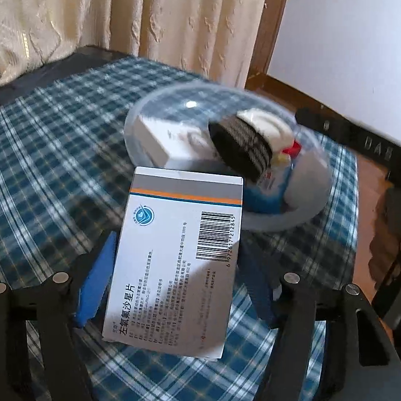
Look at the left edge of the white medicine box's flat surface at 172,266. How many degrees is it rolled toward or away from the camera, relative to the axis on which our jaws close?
5° away

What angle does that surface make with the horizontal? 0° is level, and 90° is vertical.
19°

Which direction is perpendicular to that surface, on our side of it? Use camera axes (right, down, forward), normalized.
[0.03, -0.35, -0.94]

